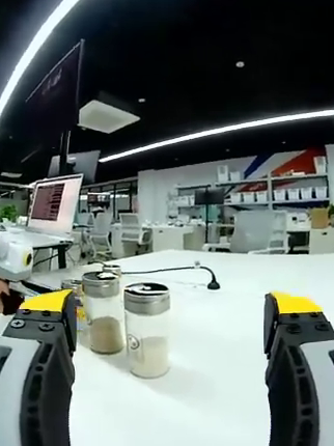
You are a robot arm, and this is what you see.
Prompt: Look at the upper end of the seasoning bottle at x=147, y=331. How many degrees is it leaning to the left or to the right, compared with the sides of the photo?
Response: To the left by 4 degrees.

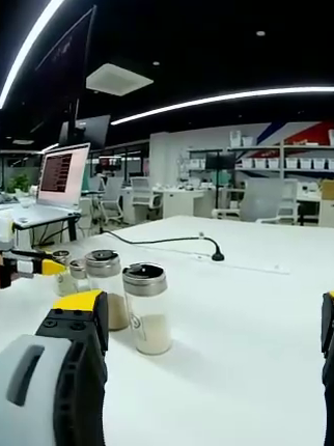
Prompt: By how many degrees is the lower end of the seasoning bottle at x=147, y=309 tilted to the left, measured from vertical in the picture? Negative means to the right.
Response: -9

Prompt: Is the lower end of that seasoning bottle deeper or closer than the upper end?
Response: Deeper.

